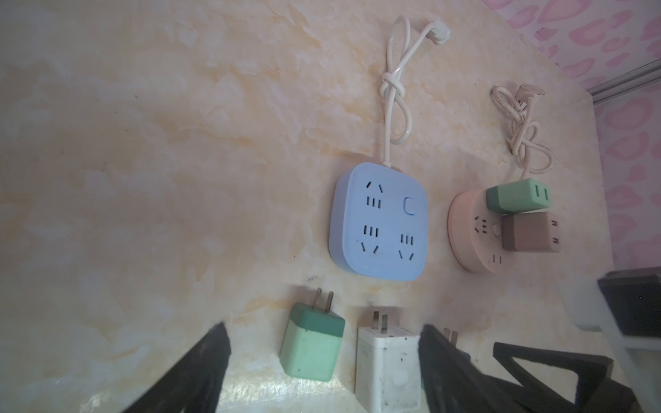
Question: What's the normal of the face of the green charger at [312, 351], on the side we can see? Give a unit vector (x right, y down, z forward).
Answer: (0.41, -0.10, -0.91)

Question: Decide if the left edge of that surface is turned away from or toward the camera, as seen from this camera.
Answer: toward

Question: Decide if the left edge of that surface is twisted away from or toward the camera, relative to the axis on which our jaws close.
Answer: toward

